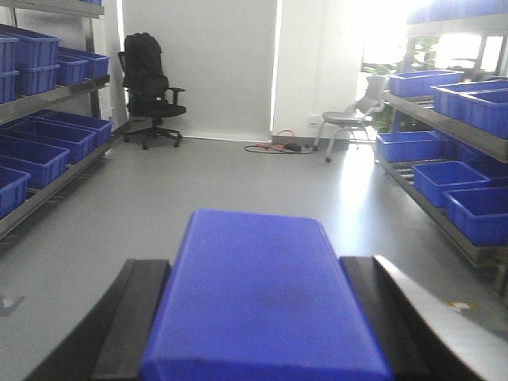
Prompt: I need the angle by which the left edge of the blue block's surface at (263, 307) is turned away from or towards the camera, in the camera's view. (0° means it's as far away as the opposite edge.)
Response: towards the camera by 5 deg

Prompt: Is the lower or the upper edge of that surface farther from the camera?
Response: the upper edge

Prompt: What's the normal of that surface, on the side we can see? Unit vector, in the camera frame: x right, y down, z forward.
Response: x=0.04, y=-0.92, z=-0.39

